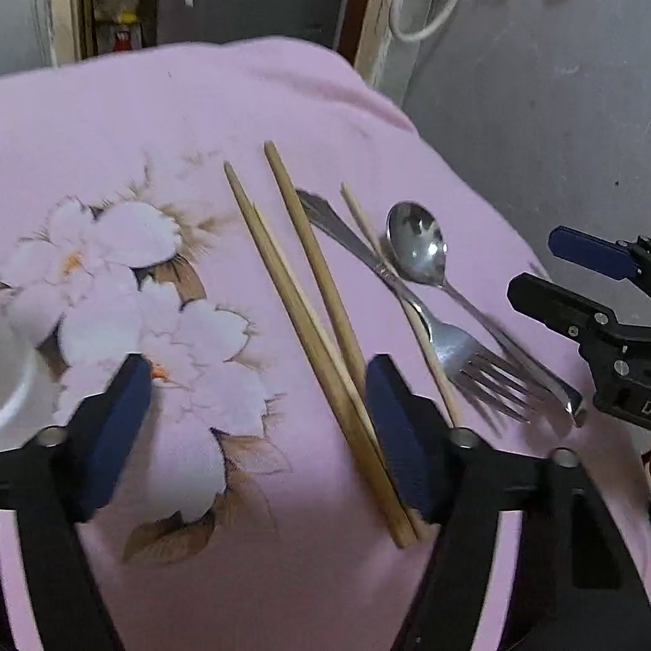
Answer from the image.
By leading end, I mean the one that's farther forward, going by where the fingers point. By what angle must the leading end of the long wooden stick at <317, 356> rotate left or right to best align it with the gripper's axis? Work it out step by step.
Ends: upper <223, 163>; lower <407, 546>
Axis, lower to upper (right, down, forward): (-0.42, -0.81, 0.41)
Fingers: (-0.18, -0.42, 0.89)
Result: turn it 22° right
